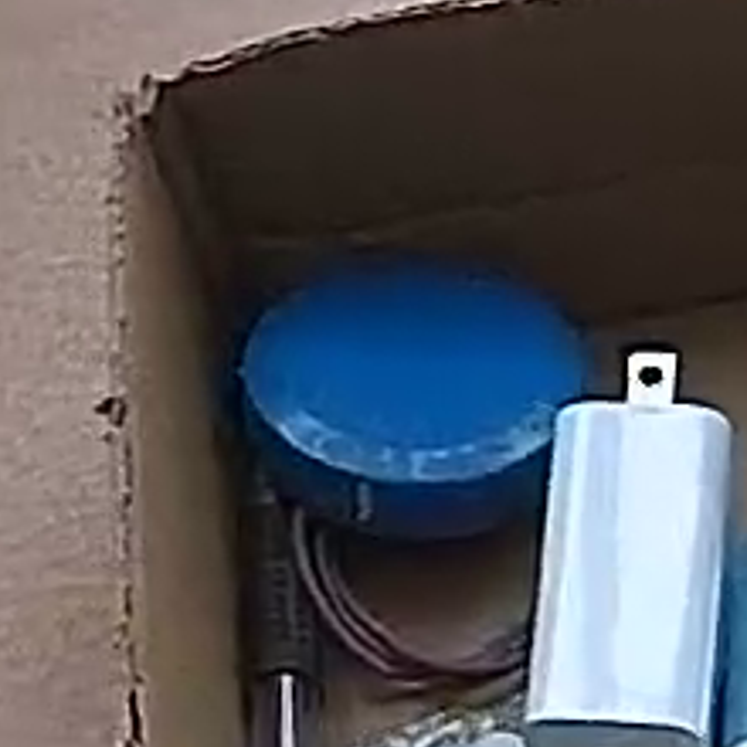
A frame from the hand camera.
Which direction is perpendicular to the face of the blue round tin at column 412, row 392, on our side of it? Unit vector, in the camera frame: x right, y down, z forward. (0.07, -0.68, -0.73)
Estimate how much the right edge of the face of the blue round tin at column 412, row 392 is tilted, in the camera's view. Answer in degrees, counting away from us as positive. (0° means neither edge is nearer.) 6
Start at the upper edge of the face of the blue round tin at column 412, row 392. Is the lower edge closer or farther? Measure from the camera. Closer
